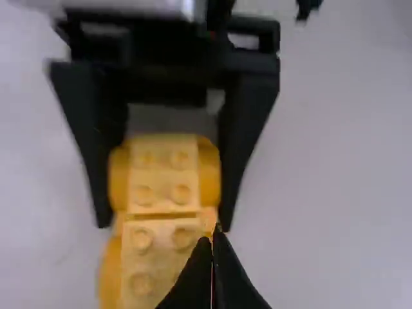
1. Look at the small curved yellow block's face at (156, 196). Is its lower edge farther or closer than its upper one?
closer
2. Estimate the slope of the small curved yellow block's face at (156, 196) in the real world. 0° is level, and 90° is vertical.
5 degrees
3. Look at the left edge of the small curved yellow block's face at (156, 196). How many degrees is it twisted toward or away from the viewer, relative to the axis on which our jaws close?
toward the viewer by 5 degrees
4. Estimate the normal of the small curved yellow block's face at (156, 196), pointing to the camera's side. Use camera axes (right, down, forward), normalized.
x=0.05, y=-0.35, z=-0.94
